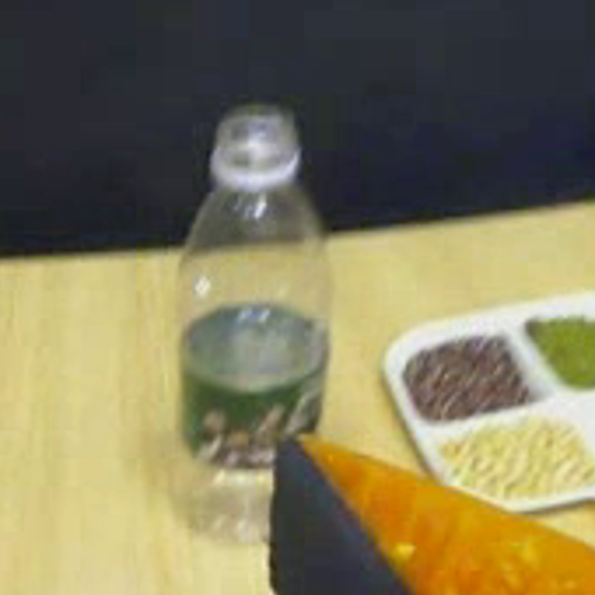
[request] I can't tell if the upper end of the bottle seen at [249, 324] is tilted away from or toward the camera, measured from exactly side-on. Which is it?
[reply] Toward
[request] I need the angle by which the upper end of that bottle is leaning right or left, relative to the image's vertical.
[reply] 6° right
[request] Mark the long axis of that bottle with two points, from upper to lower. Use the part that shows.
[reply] [266, 106] and [222, 540]
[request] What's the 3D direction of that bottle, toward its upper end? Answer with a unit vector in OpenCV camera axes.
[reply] x=0.07, y=-0.89, z=-0.45
